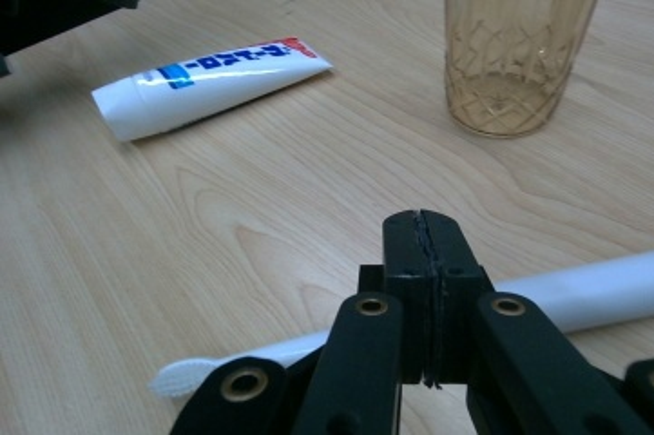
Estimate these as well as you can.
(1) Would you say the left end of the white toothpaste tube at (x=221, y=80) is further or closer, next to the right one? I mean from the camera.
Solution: closer
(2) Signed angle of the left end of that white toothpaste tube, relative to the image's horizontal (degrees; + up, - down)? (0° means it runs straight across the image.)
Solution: -17
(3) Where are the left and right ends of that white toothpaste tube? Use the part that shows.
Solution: (x=104, y=116) and (x=325, y=48)
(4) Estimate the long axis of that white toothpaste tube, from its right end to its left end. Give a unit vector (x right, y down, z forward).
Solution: [-0.88, 0.42, -0.23]
